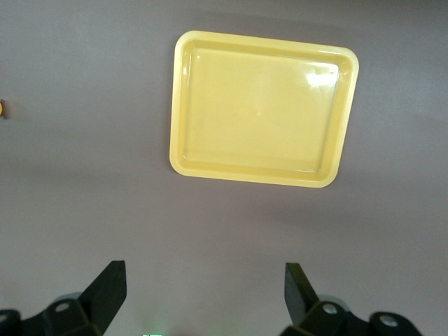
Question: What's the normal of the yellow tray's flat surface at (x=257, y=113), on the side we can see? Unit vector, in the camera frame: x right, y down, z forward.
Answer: x=0.00, y=0.27, z=-0.96

